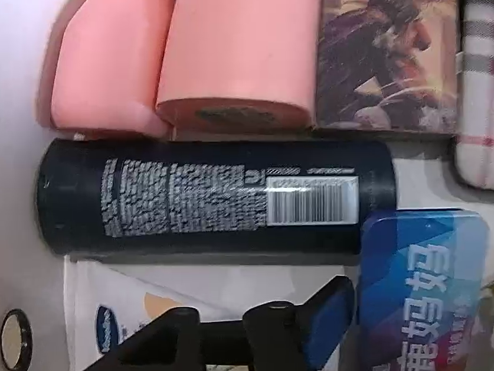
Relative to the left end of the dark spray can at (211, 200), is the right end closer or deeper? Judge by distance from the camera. closer
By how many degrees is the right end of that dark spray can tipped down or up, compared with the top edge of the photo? 1 deg up
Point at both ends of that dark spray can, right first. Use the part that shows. (397, 195) and (33, 202)
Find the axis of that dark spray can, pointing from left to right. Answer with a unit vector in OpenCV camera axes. [1.00, -0.02, -0.08]
